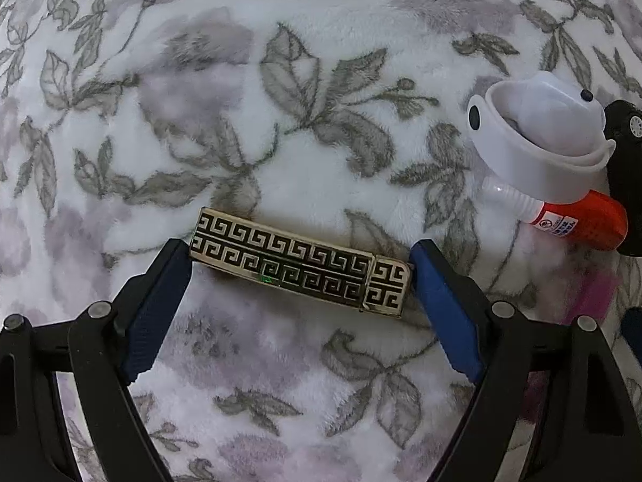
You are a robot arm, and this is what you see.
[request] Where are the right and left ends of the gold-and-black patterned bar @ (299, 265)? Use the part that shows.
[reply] (408, 292) and (193, 230)
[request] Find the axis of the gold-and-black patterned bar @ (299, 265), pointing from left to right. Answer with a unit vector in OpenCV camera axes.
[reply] x=0.96, y=0.27, z=-0.01
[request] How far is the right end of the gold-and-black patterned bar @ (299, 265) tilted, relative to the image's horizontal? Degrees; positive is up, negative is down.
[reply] -16
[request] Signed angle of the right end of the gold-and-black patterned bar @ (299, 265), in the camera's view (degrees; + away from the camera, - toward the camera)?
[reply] -3
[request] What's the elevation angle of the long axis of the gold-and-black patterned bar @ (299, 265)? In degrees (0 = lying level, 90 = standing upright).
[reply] 1°
